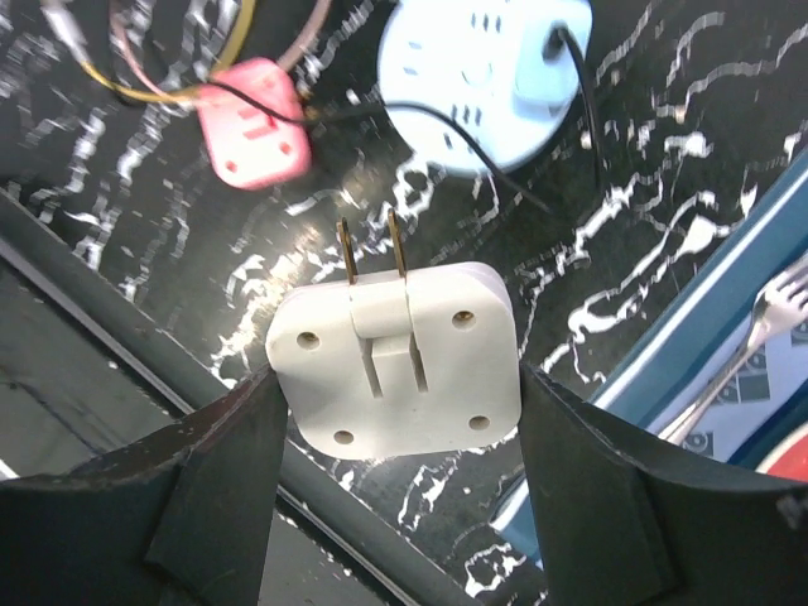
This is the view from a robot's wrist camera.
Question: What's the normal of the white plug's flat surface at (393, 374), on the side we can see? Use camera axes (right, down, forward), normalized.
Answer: [-0.03, 0.51, -0.86]

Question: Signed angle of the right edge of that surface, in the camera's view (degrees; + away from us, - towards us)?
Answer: -3

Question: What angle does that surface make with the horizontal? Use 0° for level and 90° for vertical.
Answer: 26 degrees.

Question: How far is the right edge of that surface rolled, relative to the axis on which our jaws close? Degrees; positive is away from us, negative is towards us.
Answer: -1

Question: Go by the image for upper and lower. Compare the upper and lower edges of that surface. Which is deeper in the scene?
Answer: The lower edge.

